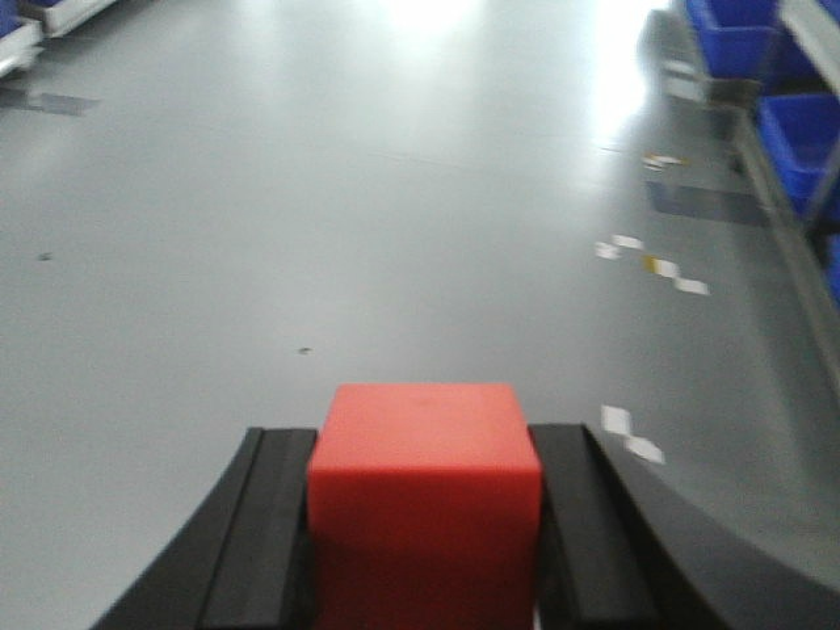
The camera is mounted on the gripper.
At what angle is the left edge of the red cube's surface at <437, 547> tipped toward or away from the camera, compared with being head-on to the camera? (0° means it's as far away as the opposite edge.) toward the camera by 6°
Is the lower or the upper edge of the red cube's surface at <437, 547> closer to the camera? the upper edge
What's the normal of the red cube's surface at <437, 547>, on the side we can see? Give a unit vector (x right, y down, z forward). [0.05, 0.39, -0.92]
